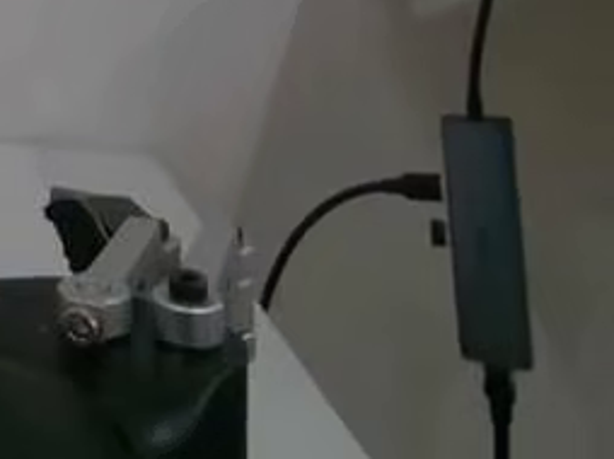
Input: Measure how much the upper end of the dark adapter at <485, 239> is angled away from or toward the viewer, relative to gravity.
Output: 10 degrees away.
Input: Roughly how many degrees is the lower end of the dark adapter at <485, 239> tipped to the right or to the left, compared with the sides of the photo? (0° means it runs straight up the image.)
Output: 5 degrees right.
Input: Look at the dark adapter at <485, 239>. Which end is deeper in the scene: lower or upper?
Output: Lower.
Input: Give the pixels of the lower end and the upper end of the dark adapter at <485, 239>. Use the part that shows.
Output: <497, 370> and <474, 116>
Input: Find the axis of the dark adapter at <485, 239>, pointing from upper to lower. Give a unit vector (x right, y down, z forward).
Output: x=0.01, y=0.98, z=0.18
